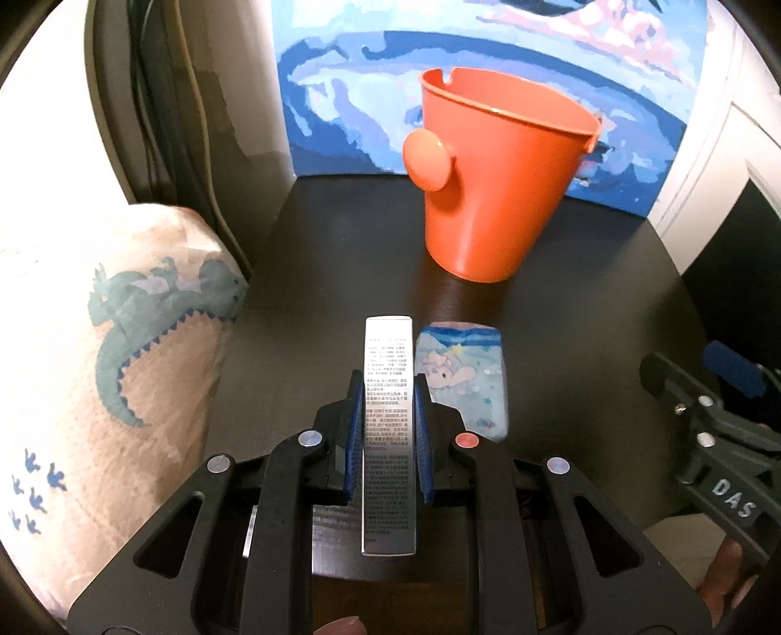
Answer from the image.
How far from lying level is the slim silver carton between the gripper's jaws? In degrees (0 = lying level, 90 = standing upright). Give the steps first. Ends: upper (391, 315); lower (387, 556)
Axis, lower to upper (right, down, forward): x=0.01, y=-0.93, z=0.38
Up: x=0.00, y=-0.51, z=-0.86
Result: 9 degrees
